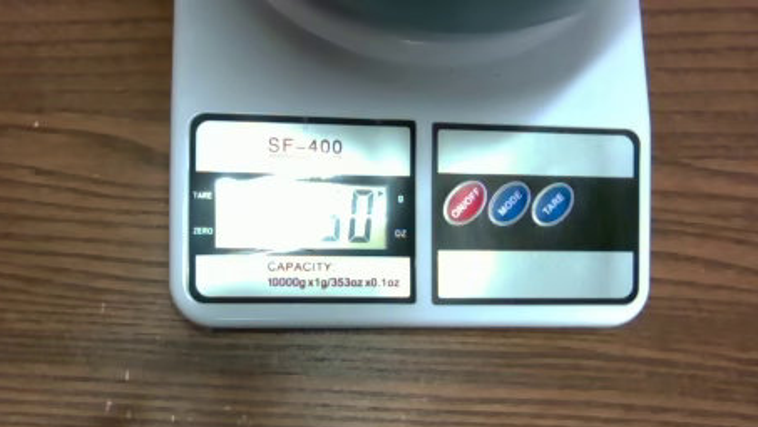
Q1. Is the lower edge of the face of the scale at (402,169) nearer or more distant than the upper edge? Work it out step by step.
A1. Normal (right, down, forward): [0.22, -0.18, -0.96]
Result: nearer

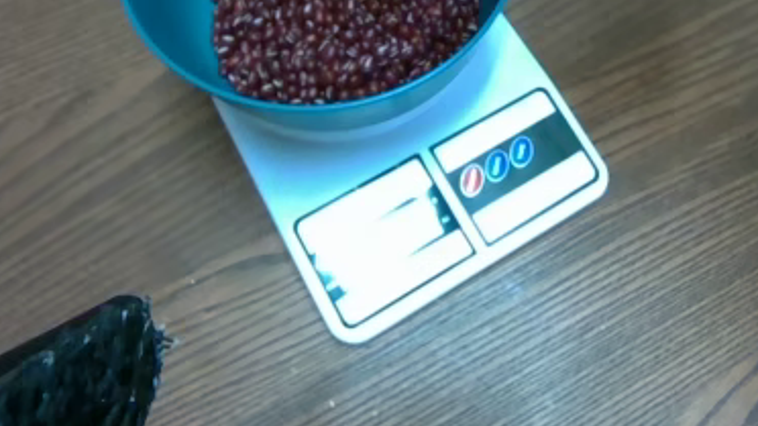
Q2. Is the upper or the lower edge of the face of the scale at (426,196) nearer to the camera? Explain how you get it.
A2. Normal (right, down, forward): [-0.04, -0.17, -0.98]
Result: lower

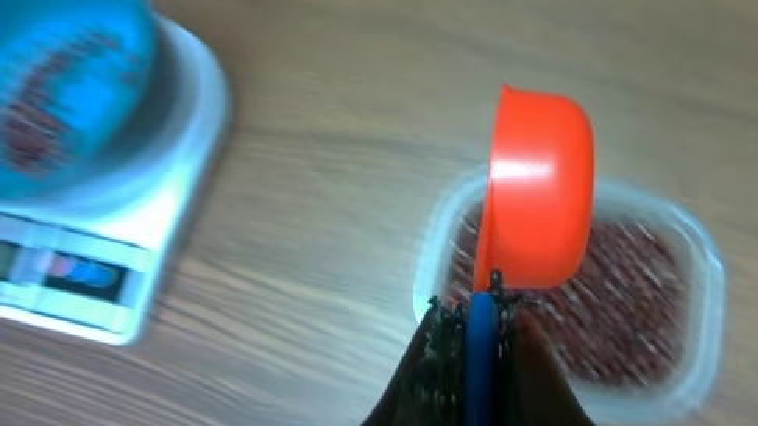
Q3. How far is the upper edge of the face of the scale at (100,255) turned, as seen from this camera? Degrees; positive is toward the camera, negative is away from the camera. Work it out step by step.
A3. Normal (right, down, forward): [-0.26, -0.10, -0.96]
Result: -5

